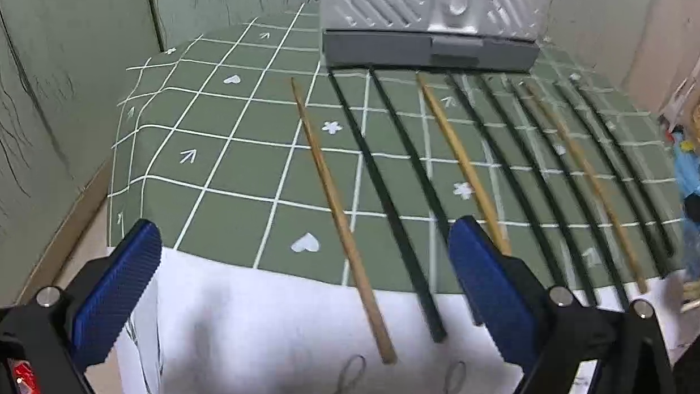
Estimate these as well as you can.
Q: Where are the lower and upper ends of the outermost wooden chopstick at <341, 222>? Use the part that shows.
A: <391, 364> and <290, 78>
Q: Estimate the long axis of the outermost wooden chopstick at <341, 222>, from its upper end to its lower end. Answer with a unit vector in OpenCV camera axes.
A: [0.30, 0.77, -0.57]
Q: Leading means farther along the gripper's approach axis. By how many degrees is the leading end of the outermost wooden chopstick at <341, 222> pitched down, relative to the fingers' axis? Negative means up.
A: -25
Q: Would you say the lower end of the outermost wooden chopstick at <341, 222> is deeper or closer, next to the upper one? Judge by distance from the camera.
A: closer
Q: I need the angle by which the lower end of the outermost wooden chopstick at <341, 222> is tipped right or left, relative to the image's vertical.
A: 19 degrees right
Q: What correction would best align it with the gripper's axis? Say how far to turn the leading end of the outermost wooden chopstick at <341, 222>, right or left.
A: turn it 13 degrees right
